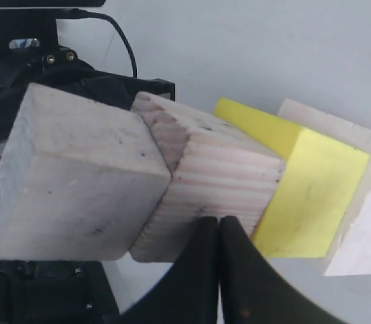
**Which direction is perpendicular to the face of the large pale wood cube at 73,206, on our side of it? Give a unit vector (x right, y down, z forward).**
[0.42, 0.53, -0.74]

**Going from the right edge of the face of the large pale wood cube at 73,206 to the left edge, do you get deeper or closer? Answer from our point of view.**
Closer

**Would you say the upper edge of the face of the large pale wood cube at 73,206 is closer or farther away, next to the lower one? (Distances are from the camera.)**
Closer

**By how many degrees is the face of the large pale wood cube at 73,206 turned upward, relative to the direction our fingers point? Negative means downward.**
-14

